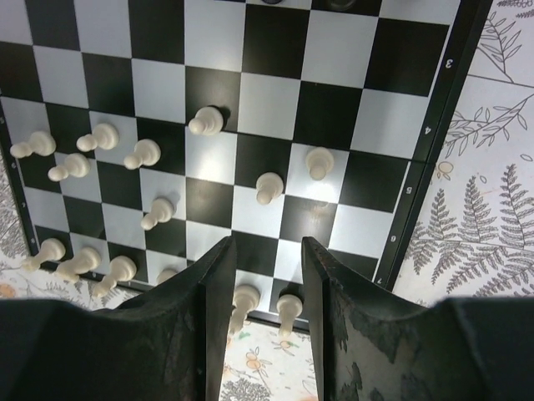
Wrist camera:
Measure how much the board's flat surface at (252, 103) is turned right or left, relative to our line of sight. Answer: 14 degrees left
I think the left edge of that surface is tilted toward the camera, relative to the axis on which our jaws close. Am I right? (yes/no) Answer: no
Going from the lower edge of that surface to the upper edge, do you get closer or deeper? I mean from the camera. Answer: closer
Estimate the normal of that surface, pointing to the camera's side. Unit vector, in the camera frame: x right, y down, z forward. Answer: x=-0.21, y=0.41, z=-0.89
